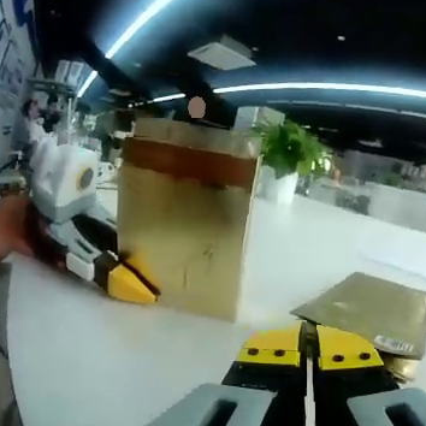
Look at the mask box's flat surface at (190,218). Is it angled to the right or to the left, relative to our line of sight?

to the left

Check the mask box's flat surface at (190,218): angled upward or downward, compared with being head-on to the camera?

downward

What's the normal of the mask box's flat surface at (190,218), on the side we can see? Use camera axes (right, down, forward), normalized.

[-0.23, 0.24, -0.94]

